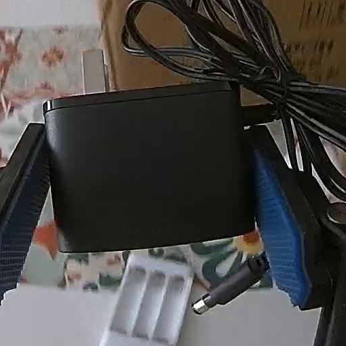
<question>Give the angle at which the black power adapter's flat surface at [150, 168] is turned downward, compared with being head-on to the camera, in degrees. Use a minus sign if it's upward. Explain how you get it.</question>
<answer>Normal (right, down, forward): [-0.02, 0.00, -1.00]
Result: 0</answer>
